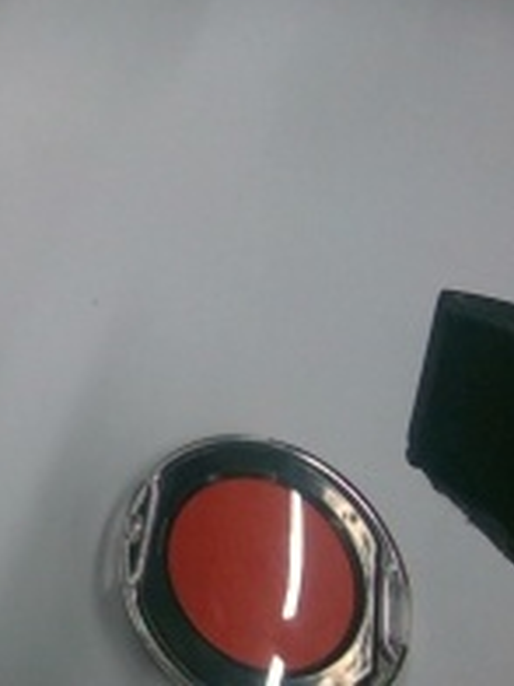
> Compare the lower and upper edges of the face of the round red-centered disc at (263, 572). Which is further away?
upper
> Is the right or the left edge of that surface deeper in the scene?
right
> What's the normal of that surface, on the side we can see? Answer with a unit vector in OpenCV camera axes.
[0.26, -0.51, -0.82]
